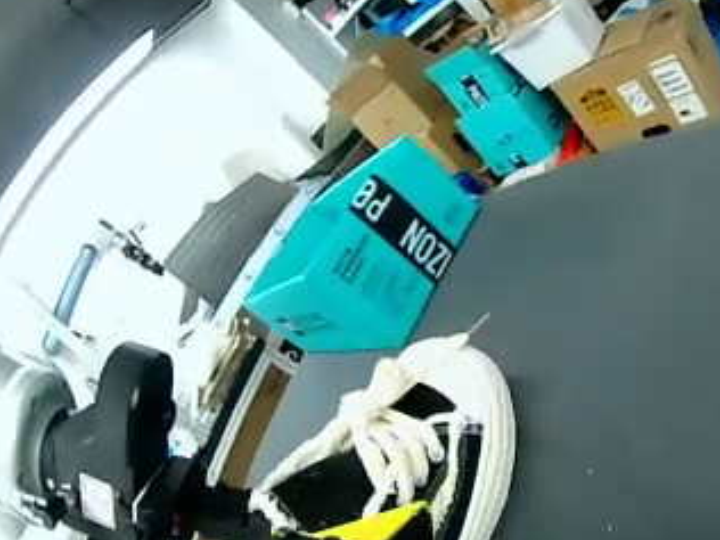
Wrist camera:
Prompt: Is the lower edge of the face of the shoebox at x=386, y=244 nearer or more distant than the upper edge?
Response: Nearer.

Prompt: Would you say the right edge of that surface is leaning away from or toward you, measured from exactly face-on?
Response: Away.

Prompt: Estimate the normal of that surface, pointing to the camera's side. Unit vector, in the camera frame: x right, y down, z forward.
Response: (0.43, -0.13, -0.89)

